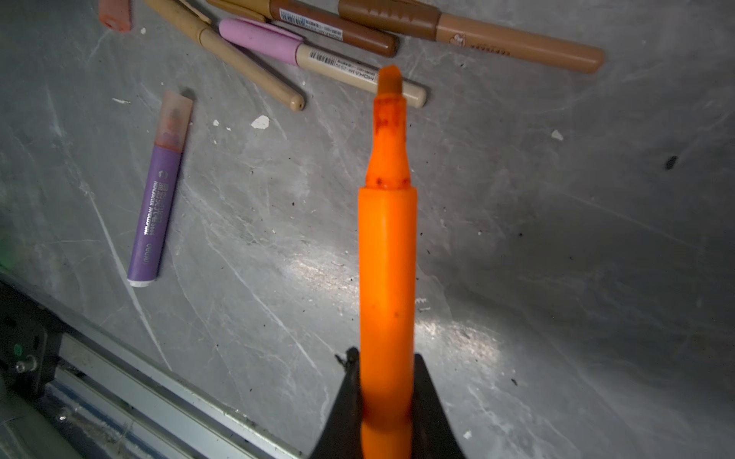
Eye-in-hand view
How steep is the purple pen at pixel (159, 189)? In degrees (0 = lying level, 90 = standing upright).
0°

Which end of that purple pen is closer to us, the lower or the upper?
Upper

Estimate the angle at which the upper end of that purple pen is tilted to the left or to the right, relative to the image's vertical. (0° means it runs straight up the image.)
11° right

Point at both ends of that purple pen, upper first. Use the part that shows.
(178, 94) and (139, 287)

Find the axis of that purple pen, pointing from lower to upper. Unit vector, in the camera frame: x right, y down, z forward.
x=0.30, y=-0.94, z=-0.16

